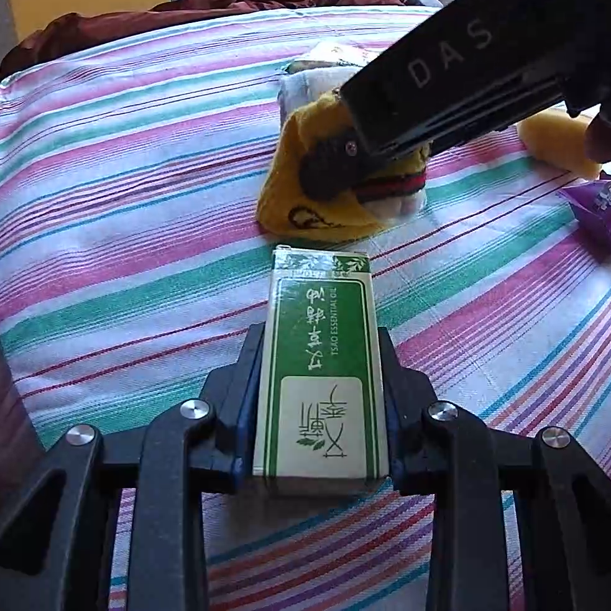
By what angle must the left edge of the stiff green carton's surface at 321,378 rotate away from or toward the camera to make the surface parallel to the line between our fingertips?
0°.
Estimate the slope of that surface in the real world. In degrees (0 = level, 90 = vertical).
6°.
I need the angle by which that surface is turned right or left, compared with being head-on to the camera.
Right by 2°.
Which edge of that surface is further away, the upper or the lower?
The upper edge.
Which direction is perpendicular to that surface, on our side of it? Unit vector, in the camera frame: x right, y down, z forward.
[0.00, -0.60, -0.80]
